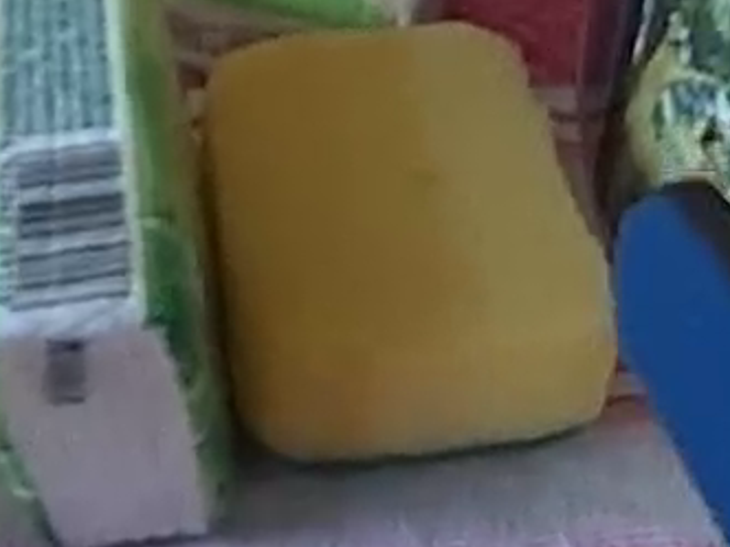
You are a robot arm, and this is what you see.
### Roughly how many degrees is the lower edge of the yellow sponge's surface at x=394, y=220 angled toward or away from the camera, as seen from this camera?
toward by 39°

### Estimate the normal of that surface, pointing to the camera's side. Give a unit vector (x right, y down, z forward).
x=0.06, y=-0.59, z=-0.80

